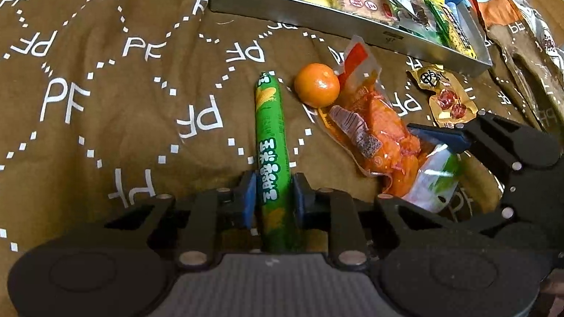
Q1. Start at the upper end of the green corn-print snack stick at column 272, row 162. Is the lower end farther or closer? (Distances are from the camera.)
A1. closer

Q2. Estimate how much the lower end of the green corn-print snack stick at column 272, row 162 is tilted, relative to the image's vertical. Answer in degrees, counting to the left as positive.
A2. -5

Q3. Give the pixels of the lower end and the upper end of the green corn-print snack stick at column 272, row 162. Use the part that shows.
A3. column 280, row 252 and column 265, row 72

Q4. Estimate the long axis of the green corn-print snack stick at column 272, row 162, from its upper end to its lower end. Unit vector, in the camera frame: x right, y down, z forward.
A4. x=0.09, y=0.87, z=-0.49

